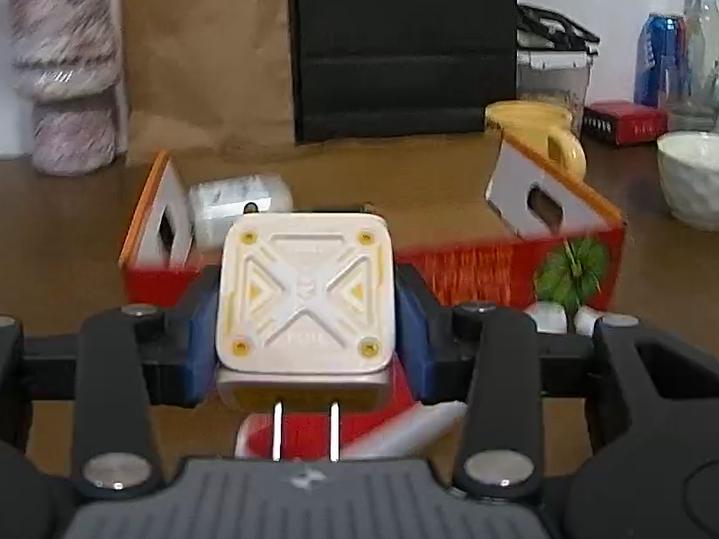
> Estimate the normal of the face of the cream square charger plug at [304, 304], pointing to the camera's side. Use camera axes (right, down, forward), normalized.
(0.04, -0.47, -0.88)
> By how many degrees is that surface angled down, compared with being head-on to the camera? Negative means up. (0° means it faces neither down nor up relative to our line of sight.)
-25
